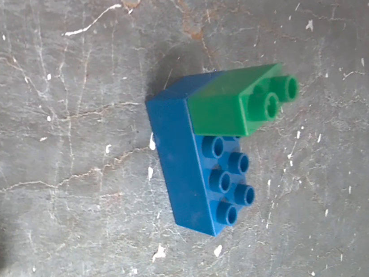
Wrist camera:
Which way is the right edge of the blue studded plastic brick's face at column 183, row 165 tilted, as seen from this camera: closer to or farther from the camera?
Closer.
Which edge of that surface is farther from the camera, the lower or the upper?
Lower.
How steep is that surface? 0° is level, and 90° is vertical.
89 degrees.
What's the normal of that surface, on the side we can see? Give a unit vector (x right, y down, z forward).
(-0.49, 0.41, -0.77)
